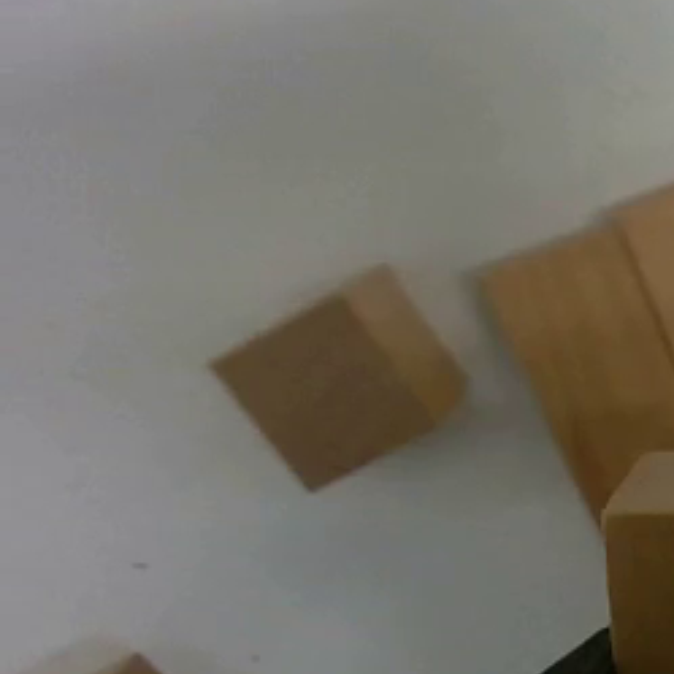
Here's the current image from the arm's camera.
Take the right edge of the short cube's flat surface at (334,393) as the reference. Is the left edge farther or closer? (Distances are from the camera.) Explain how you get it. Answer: Normal (right, down, forward): [-0.31, 0.22, -0.93]
Result: farther
